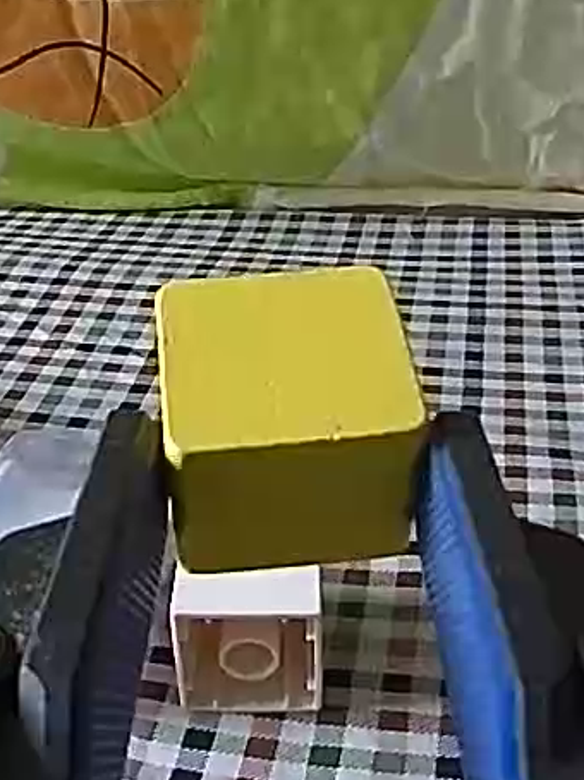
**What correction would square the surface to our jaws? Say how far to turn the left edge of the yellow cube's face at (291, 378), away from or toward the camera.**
Turn it 1 degree toward the camera.

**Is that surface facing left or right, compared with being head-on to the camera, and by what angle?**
1 degree left.

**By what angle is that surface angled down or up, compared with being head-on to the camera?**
38 degrees up.

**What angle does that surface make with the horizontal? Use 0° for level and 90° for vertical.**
21 degrees.

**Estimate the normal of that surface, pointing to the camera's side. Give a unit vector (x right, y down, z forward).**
(-0.01, -0.61, -0.79)

